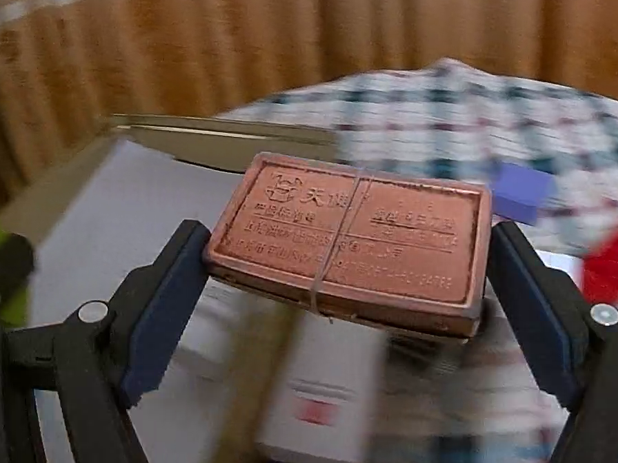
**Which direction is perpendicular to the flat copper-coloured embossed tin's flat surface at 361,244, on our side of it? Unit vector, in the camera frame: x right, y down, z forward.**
(-0.16, -0.54, -0.82)

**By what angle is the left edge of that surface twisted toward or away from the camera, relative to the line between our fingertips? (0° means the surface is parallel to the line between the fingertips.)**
Away from the camera by 6 degrees

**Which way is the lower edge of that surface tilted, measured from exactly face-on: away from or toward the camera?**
Toward the camera

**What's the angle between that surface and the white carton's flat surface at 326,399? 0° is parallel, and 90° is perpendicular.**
12 degrees

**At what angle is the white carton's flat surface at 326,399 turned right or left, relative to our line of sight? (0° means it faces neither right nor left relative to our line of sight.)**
Left by 8 degrees

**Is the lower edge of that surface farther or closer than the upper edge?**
Closer

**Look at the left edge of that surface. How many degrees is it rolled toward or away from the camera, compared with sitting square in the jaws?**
Away from the camera by 5 degrees

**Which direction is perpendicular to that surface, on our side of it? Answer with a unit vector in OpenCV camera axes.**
(-0.14, -0.70, -0.70)

